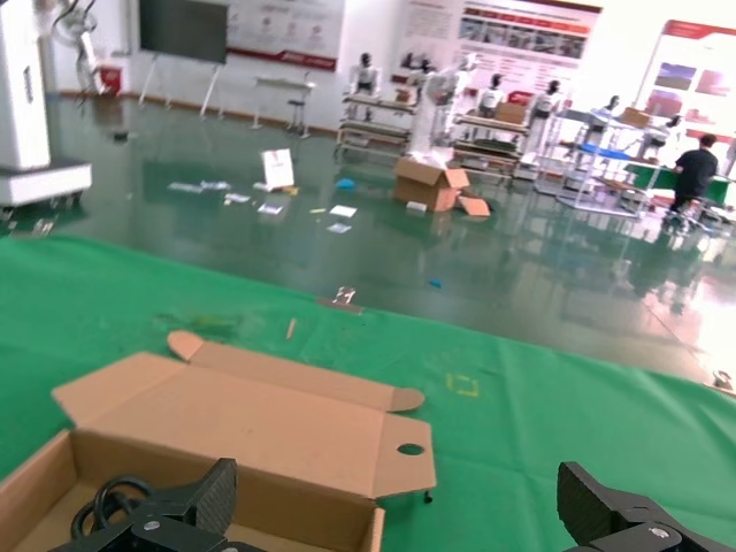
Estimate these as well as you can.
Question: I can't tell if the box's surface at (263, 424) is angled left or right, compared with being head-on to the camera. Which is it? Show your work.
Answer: Normal (right, down, forward): x=0.20, y=-0.97, z=-0.12
Result: Right

